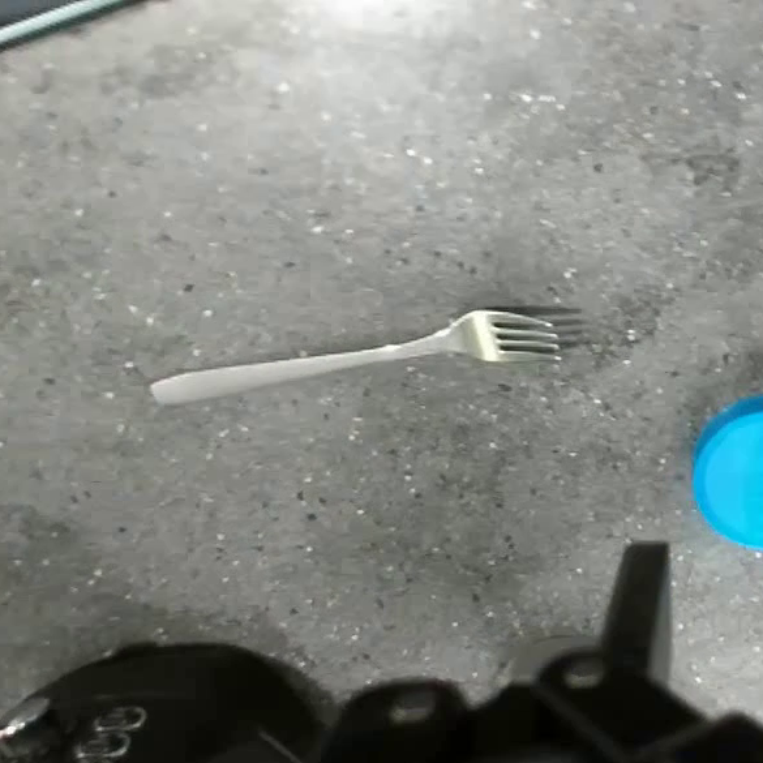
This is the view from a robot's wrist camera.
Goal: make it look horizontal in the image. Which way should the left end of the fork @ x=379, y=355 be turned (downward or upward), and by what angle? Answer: turn it 9 degrees up
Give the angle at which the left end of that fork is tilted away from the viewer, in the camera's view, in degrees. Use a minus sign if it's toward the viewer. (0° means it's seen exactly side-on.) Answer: 25
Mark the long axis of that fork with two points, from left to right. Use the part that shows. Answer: x=152, y=392 and x=576, y=322
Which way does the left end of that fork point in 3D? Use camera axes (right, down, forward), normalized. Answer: x=-0.90, y=0.17, z=0.40
